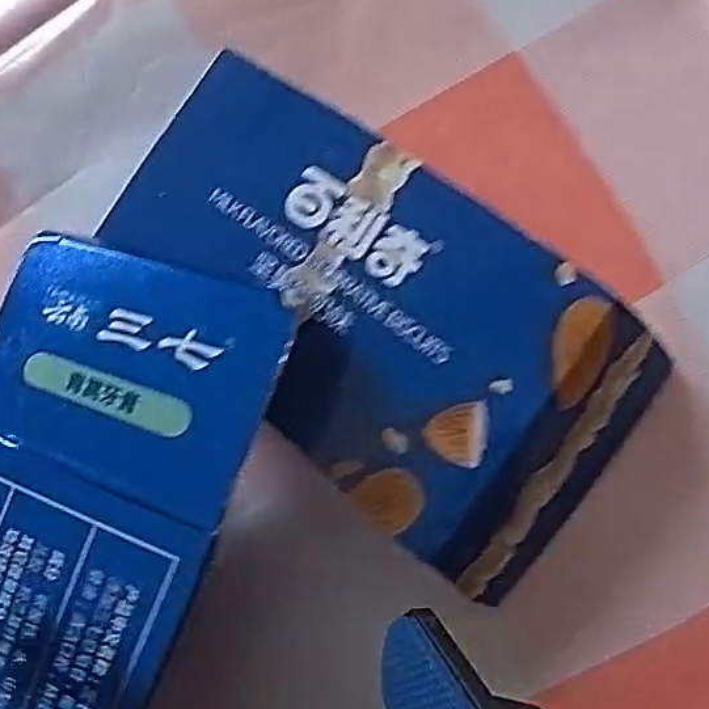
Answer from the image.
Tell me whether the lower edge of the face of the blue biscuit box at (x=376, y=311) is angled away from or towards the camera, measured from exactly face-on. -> Towards
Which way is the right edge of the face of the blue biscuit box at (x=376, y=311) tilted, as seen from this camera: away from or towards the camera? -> Towards
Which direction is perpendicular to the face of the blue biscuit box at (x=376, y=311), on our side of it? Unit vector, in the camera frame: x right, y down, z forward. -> [-0.22, -0.14, -0.97]
